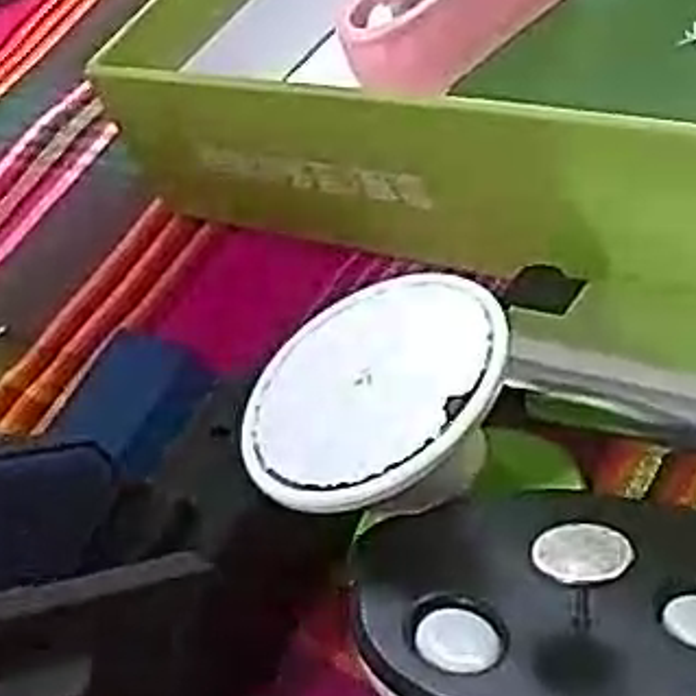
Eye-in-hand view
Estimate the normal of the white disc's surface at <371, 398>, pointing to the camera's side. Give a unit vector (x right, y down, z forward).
(-0.43, -0.67, -0.60)

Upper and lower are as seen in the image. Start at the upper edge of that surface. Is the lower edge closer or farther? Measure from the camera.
Closer.

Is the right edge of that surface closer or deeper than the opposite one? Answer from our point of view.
Closer.

